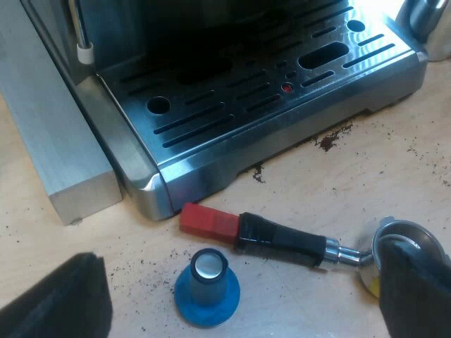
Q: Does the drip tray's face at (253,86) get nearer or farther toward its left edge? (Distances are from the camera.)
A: nearer
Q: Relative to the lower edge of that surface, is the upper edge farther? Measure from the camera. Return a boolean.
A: true
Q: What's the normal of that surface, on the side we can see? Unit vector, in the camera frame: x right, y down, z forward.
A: x=0.08, y=-0.53, z=-0.84
